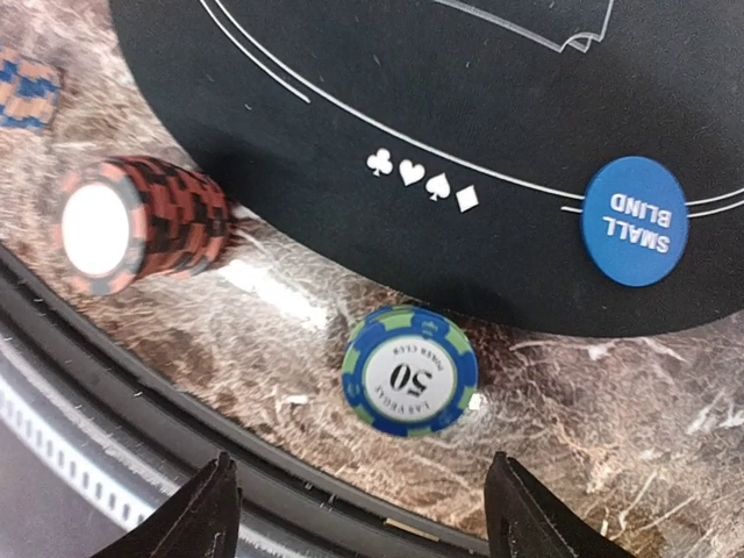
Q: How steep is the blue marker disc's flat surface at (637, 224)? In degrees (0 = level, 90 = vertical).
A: 2 deg
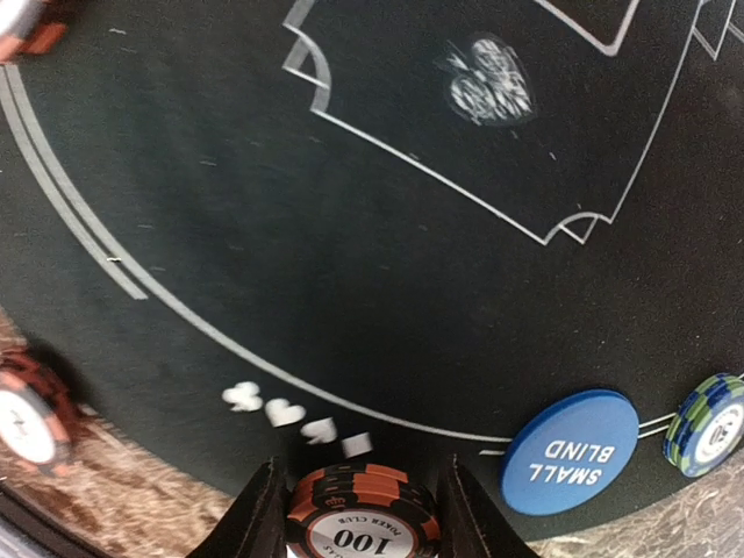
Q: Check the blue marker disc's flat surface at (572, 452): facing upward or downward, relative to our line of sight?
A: down
